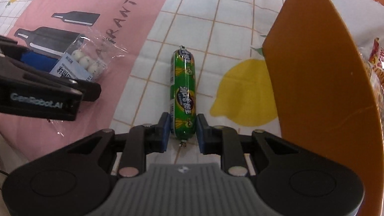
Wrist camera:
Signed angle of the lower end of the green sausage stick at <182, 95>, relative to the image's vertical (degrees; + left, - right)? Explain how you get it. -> Ends: lower <184, 145>; upper <181, 45>
Result: -1
